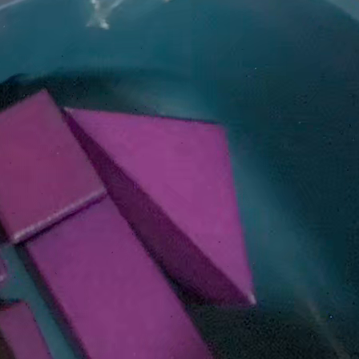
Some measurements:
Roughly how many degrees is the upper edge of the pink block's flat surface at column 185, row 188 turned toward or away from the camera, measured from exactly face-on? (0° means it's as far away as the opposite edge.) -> 10° away
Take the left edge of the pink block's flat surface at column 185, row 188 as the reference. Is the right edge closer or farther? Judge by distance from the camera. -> farther
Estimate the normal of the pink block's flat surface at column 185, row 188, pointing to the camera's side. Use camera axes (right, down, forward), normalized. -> x=0.40, y=-0.18, z=-0.90
